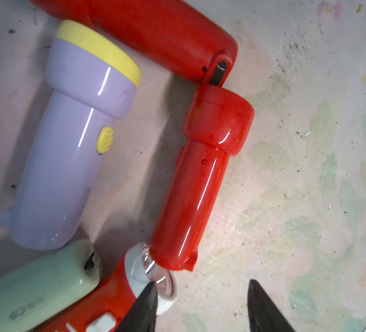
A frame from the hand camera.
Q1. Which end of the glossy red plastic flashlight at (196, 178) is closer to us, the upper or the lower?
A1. upper

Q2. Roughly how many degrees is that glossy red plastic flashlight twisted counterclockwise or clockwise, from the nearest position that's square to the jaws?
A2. clockwise by 20°

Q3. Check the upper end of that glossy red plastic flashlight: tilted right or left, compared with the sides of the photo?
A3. right

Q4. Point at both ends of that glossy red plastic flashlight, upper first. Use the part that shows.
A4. (224, 88) and (167, 269)

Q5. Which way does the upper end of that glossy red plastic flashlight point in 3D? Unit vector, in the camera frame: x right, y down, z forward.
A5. x=0.30, y=-0.94, z=-0.15

